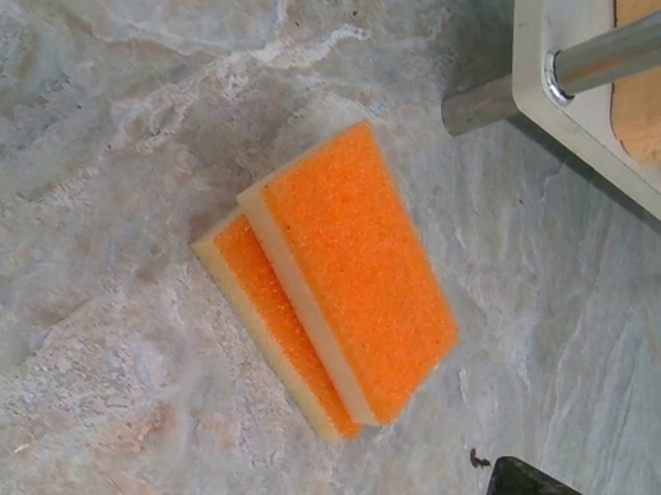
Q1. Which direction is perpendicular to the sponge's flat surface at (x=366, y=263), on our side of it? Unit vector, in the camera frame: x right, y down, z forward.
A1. x=0.70, y=-0.14, z=-0.69

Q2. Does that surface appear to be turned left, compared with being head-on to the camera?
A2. no

